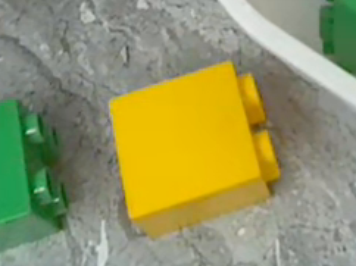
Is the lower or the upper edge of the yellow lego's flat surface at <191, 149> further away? the upper edge
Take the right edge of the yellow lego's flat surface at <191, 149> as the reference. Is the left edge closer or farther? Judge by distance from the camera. farther
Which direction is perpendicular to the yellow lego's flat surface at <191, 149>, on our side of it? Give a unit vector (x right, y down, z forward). [-0.19, -0.21, -0.96]
